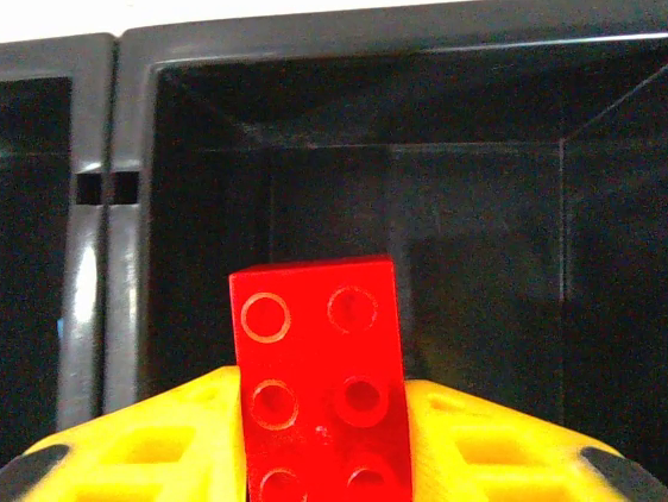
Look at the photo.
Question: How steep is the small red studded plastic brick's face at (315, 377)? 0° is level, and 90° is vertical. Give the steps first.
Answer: Normal (right, down, forward): x=-0.05, y=0.05, z=-1.00
Up: x=-0.19, y=-0.02, z=-0.98
Result: 9 degrees

